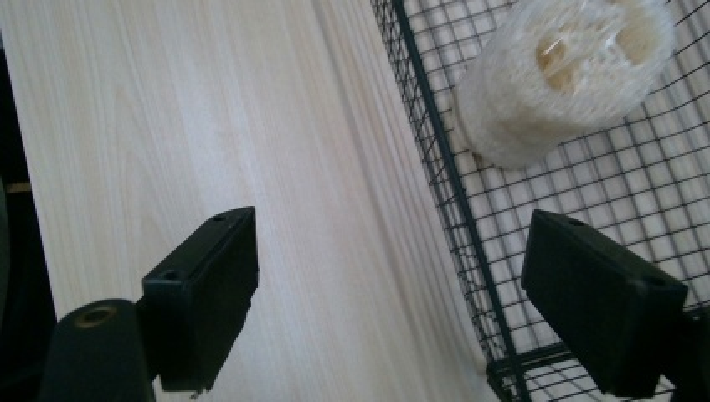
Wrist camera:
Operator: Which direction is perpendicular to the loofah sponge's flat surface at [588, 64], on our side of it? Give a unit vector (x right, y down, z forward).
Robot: x=0.01, y=0.10, z=-1.00
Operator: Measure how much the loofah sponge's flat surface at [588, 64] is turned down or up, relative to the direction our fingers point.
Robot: 12 degrees up
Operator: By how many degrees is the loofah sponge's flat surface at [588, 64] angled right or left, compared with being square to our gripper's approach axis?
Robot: 0 degrees
